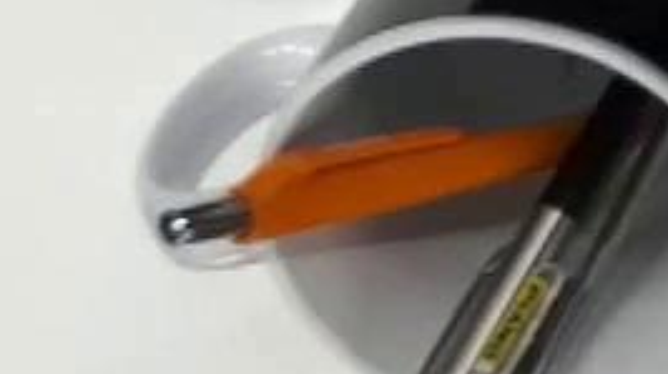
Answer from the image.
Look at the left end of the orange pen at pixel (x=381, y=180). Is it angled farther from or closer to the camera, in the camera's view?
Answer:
Closer.
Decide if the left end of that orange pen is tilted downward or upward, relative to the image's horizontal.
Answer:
Down.
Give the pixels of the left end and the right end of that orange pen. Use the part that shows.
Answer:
(x=160, y=229) and (x=584, y=136)
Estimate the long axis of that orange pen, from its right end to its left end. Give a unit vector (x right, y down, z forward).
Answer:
[-0.78, 0.19, -0.59]
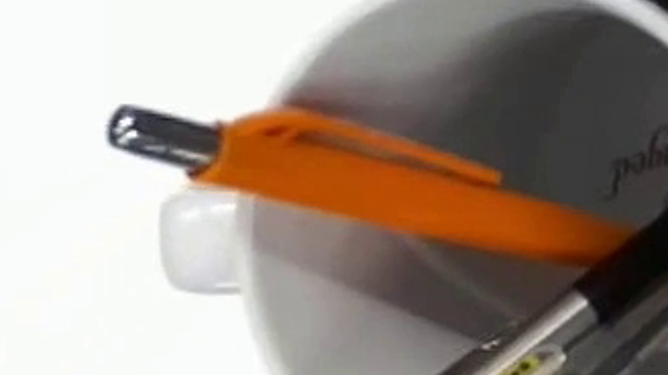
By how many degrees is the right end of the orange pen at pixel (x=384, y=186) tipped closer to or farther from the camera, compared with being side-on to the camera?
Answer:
Farther by 29°.
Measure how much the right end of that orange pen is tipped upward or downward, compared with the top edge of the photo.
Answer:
Down by 14°.
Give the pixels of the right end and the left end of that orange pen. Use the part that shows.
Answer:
(x=625, y=247) and (x=111, y=116)
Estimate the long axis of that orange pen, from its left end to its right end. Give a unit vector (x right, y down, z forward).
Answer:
[0.86, 0.24, 0.44]
